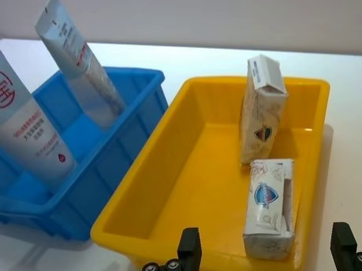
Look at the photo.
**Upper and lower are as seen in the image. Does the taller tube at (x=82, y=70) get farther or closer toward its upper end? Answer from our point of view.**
closer

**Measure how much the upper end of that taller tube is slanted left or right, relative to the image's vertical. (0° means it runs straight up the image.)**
left by 32 degrees

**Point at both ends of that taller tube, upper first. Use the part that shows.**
(x=39, y=3) and (x=115, y=124)

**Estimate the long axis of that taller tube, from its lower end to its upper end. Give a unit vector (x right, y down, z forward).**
[-0.24, -0.66, -0.71]

